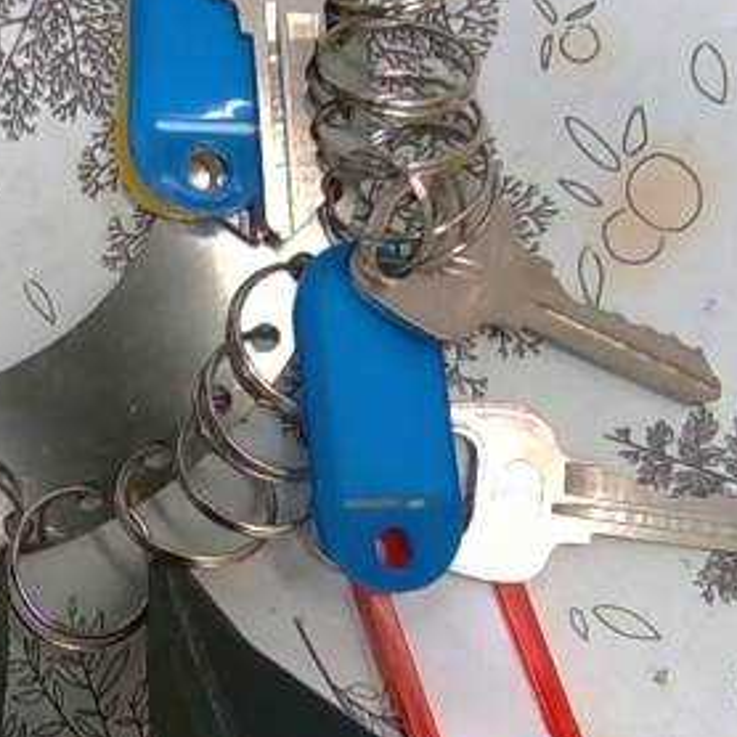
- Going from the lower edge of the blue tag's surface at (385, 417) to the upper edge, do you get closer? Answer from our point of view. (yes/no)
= No.
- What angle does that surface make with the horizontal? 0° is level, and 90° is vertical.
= 13 degrees.
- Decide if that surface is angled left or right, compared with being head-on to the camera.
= Right.
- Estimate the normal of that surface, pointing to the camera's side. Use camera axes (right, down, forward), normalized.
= (0.23, -0.30, -0.93)
